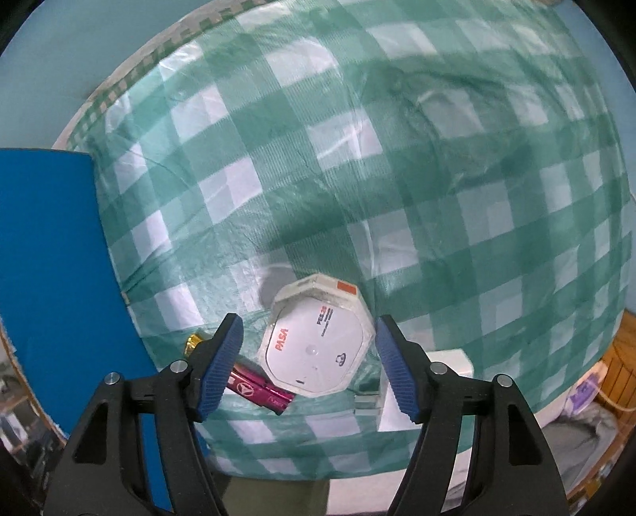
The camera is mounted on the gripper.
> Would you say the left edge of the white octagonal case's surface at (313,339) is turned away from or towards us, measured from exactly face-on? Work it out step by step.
Normal (right, down, forward): (-0.12, 0.18, -0.98)
Result: Away from us.
